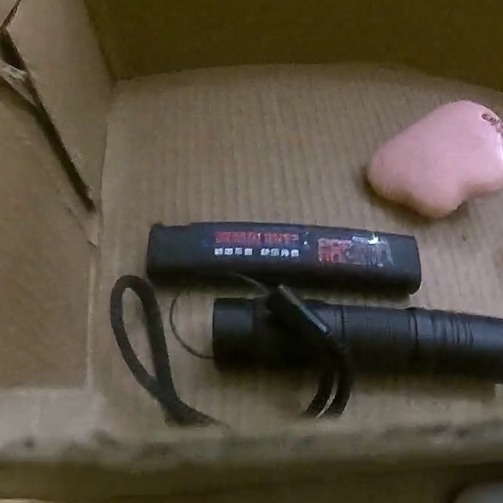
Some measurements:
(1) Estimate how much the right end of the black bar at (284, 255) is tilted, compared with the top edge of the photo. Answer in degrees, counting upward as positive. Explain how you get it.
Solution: Ends: right (422, 272); left (145, 251)
Result: -4
